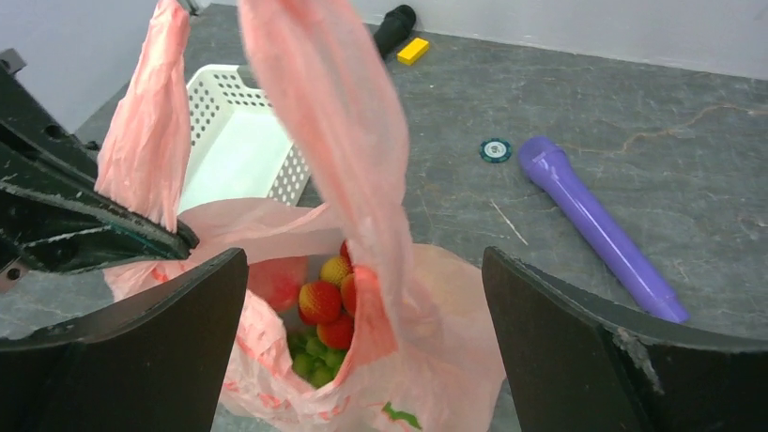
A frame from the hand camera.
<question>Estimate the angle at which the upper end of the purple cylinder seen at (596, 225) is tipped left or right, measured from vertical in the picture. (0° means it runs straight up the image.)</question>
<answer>Left by 39 deg</answer>
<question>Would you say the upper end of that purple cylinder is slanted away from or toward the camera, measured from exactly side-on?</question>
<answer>Away from the camera</answer>
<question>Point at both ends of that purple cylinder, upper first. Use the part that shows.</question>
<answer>(528, 141) and (676, 324)</answer>
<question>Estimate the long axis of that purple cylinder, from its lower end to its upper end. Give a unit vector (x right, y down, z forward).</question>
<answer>[-0.39, -0.79, 0.47]</answer>
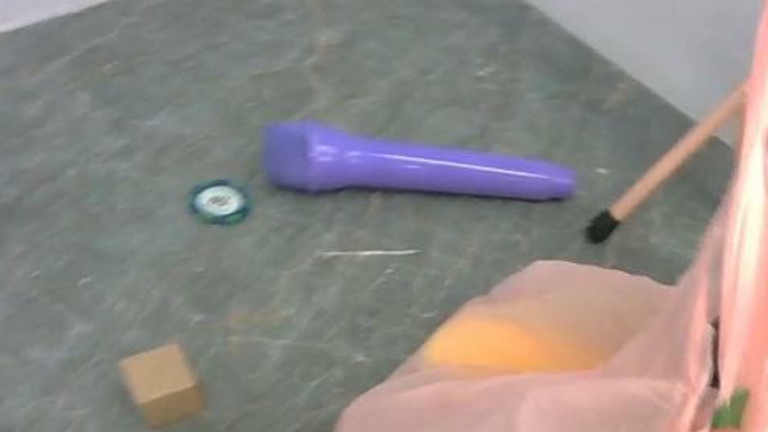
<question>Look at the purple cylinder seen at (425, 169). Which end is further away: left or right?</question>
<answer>The right end</answer>
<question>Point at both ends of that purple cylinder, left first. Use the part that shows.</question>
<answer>(262, 154) and (575, 184)</answer>
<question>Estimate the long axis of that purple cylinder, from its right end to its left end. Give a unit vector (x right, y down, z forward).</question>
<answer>[-0.98, -0.04, -0.19]</answer>
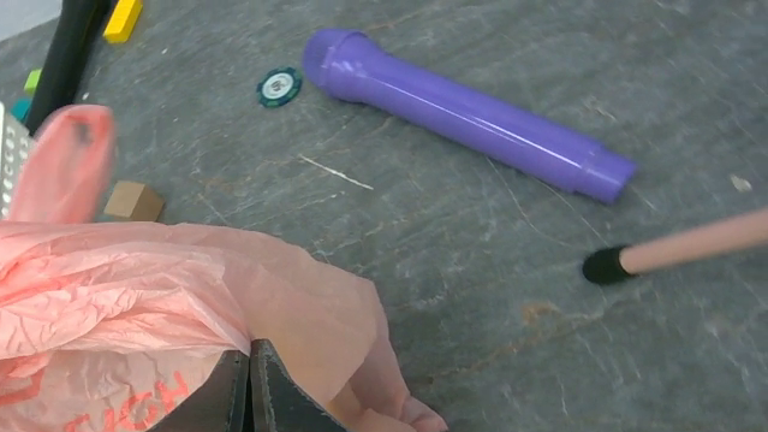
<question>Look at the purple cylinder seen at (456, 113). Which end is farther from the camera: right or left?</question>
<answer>The left end</answer>
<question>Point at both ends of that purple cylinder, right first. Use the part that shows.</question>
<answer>(624, 187) and (305, 47)</answer>
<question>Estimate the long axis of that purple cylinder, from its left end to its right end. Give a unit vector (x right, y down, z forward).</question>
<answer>[0.80, 0.48, -0.36]</answer>
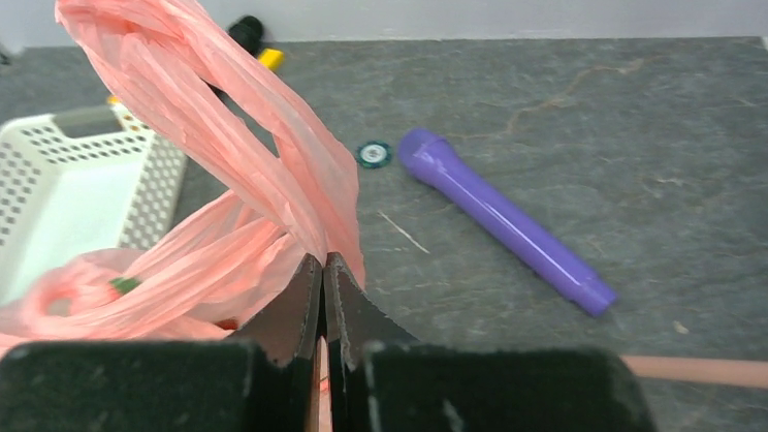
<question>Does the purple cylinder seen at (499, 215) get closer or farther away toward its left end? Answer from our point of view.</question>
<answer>Farther away</answer>
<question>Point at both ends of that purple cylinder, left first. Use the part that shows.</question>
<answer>(404, 136) and (609, 306)</answer>
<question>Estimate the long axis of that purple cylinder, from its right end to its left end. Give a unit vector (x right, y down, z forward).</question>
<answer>[-0.64, -0.64, 0.42]</answer>
